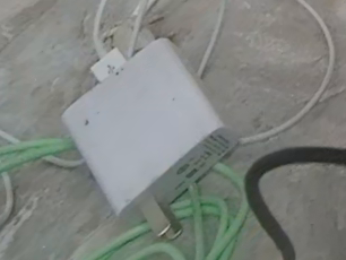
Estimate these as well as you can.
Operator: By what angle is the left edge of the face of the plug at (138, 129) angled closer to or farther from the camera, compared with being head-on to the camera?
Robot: Farther by 22°.
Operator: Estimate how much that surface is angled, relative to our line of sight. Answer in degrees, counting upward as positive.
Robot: 17
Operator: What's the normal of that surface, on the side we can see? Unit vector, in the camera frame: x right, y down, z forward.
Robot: (-0.32, -0.27, -0.91)
